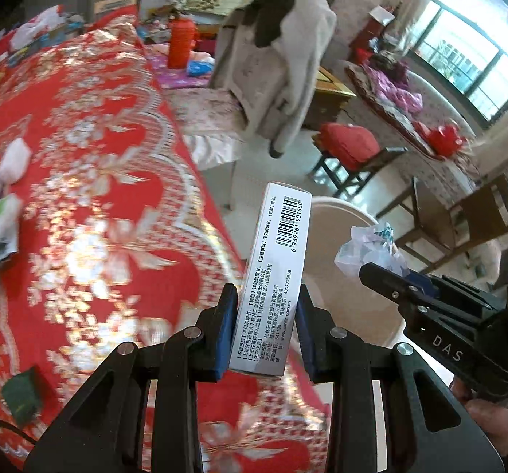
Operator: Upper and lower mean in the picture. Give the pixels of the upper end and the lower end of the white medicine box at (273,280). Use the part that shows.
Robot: (289,184) and (254,375)
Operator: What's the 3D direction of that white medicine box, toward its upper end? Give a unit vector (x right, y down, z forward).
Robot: (0.21, -0.91, 0.37)
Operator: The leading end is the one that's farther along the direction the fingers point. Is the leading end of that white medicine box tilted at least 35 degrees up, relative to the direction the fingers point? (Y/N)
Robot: Y
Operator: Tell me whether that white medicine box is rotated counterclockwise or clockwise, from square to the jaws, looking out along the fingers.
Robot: clockwise
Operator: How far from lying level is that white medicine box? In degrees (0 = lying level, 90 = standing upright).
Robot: 7 degrees
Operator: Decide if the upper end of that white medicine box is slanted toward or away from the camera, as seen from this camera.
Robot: away from the camera
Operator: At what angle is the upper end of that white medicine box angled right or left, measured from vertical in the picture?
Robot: right by 11 degrees
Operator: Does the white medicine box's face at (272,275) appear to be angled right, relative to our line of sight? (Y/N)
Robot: Y
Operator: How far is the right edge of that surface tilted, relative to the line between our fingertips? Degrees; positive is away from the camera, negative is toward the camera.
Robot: 8
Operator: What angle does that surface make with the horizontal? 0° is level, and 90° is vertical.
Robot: 10 degrees
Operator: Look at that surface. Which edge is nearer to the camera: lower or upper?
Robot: the lower edge
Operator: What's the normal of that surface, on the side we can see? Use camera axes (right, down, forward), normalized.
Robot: (0.10, -0.35, -0.93)
